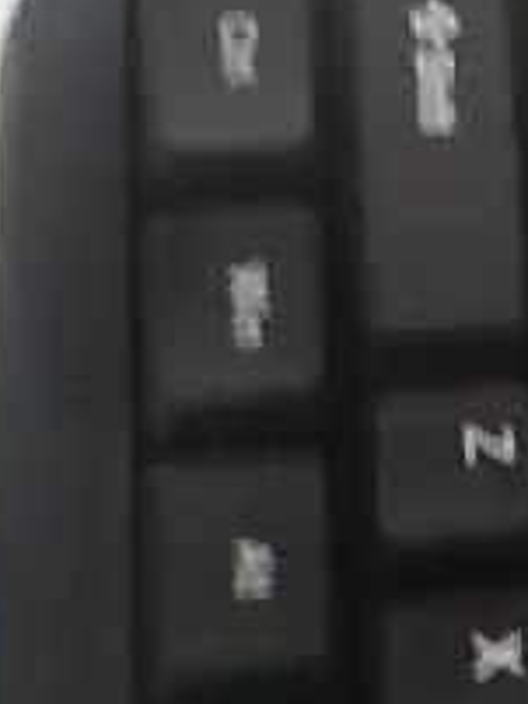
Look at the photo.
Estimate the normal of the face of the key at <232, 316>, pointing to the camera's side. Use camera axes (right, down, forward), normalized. (-0.37, -0.26, -0.89)
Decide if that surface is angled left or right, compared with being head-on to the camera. left
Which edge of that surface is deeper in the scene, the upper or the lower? the upper edge
